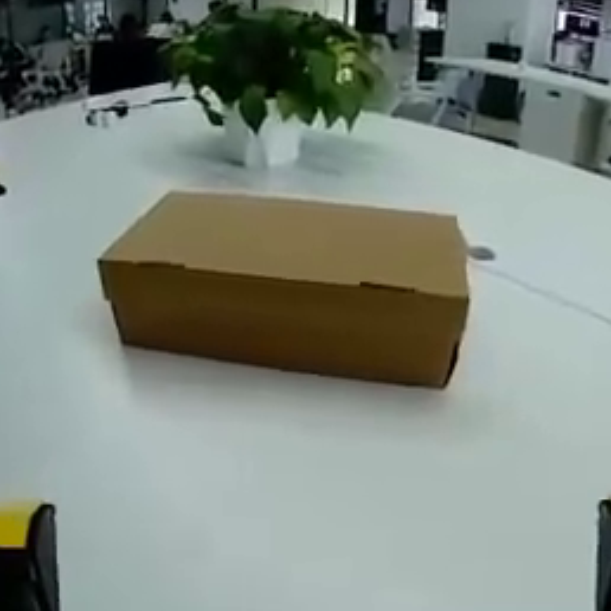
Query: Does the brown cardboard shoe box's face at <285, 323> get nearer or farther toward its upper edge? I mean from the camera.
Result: Nearer.
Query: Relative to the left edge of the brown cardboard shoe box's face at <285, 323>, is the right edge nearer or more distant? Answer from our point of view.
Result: Nearer.
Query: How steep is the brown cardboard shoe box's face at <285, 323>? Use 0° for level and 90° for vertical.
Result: 88 degrees.
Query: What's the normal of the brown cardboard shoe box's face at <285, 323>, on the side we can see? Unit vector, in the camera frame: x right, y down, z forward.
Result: (-0.19, 0.57, -0.80)
